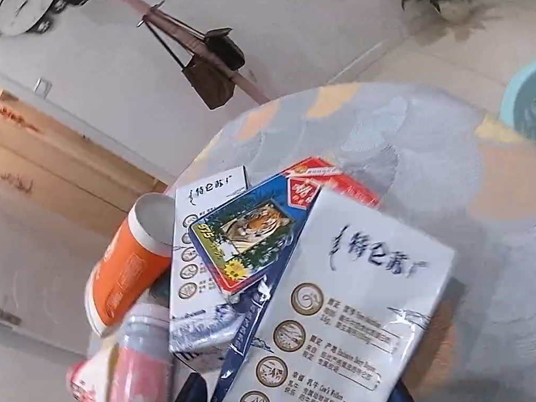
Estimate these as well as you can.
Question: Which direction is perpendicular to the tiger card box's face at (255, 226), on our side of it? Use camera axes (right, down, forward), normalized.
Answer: (-0.24, -0.74, -0.63)

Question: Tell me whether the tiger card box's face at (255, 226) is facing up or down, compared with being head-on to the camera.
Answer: Up

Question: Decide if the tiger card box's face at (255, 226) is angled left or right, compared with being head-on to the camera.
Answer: Left

